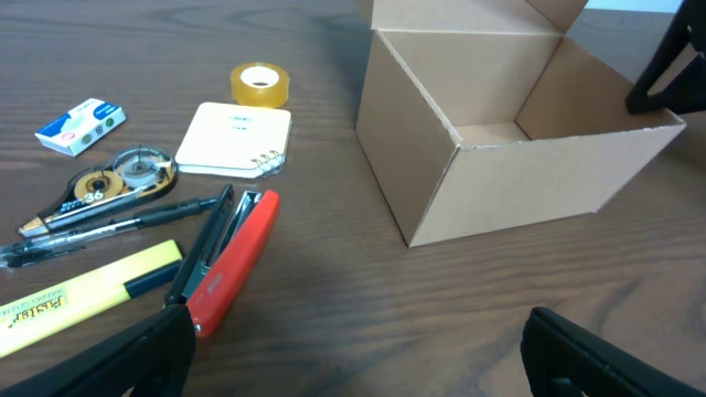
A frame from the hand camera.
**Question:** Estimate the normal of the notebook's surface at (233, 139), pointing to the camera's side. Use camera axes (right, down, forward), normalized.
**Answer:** (0.14, -0.64, -0.76)

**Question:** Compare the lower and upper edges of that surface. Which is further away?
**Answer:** upper

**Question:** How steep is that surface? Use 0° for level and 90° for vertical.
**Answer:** 1 deg

